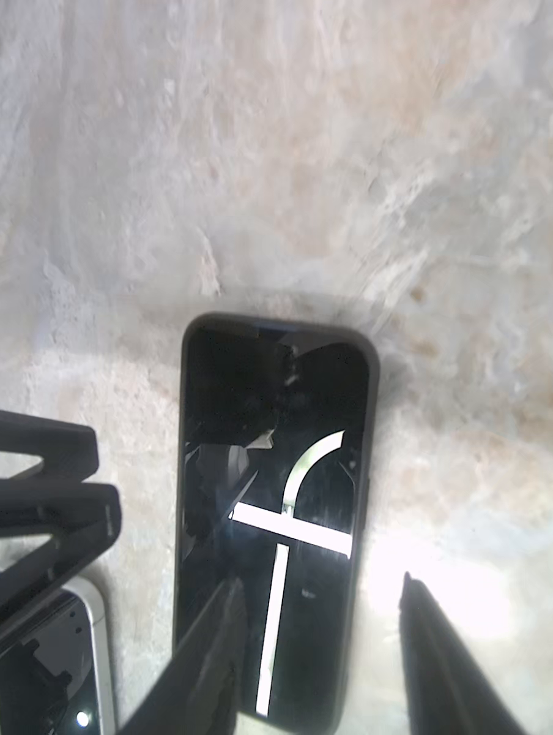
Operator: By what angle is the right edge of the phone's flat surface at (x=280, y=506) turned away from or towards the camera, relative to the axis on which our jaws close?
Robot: 17° towards the camera.
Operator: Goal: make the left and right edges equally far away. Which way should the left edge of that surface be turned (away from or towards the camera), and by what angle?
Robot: Turn it 23° towards the camera.
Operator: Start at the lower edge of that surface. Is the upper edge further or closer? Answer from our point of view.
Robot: Closer.
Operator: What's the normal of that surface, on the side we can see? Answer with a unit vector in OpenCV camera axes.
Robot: (-0.38, 0.13, -0.92)
